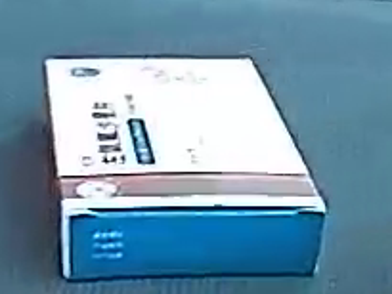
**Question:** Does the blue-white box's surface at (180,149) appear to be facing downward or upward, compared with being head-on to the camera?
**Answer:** up

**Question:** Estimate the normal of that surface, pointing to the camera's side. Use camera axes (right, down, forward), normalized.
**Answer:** [0.07, -0.90, -0.43]

